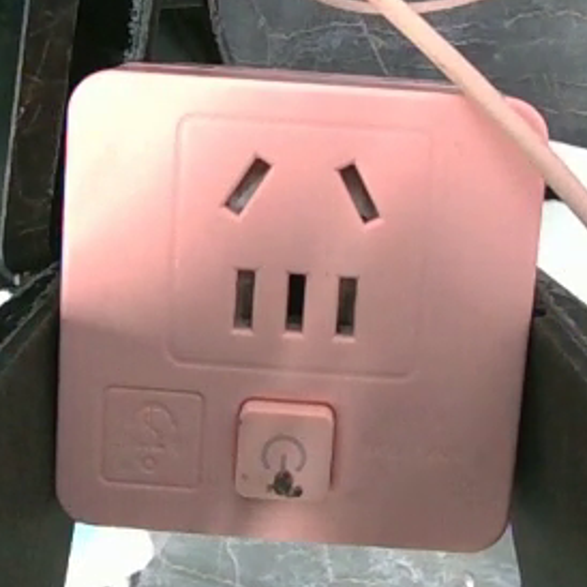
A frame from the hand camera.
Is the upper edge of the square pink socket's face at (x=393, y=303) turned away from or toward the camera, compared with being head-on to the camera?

Toward the camera

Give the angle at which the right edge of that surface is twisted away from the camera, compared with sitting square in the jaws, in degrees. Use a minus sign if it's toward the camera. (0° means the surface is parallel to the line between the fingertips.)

-2

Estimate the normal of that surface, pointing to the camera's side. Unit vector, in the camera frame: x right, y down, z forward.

[-0.04, 0.22, -0.97]

